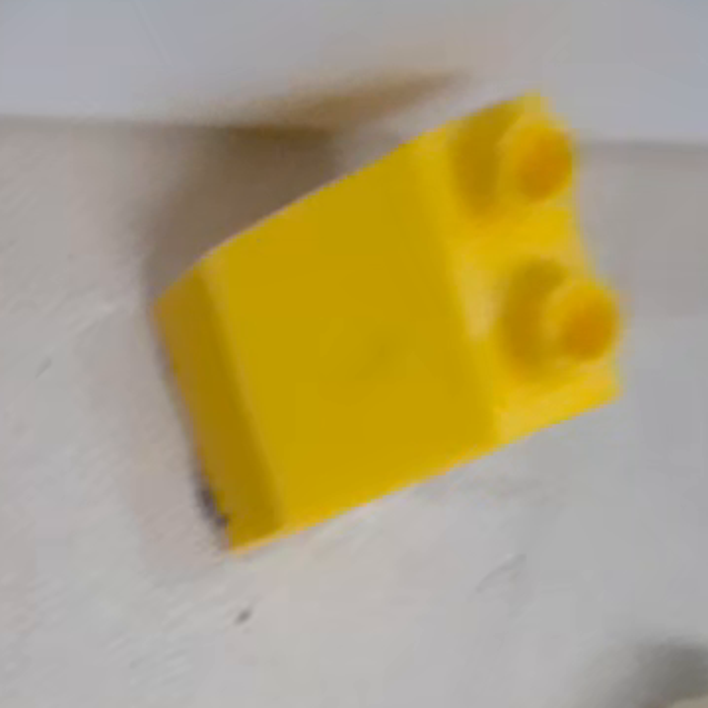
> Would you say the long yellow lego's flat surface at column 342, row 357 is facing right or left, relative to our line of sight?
Left.
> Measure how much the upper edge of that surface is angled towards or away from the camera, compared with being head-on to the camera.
2 degrees away from the camera.
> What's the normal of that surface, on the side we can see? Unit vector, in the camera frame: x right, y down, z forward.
(-0.15, -0.03, -0.99)
